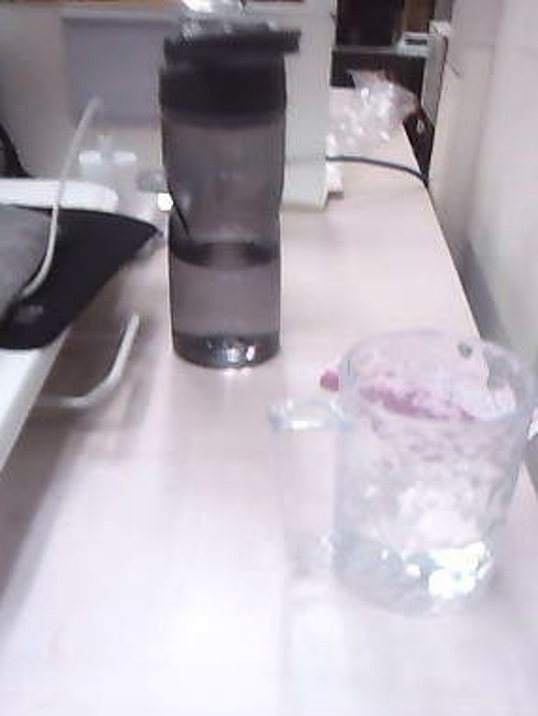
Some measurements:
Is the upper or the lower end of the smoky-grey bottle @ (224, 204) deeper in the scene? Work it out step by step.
Ends: upper (221, 21); lower (226, 367)
Axis, lower to upper (right, down, forward): (0.02, -0.88, -0.48)
Result: lower
